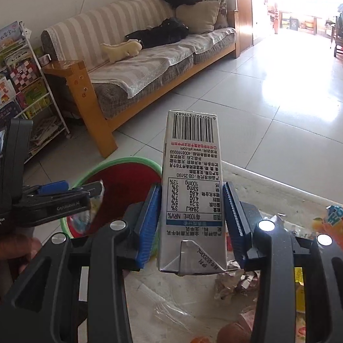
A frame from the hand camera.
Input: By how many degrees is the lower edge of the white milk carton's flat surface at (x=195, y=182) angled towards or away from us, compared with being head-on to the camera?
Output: 19° towards.
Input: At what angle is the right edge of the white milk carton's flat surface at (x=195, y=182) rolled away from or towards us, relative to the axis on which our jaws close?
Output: 6° away.
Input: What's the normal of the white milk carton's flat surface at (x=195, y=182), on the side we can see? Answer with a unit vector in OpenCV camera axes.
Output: x=0.02, y=-0.38, z=-0.93
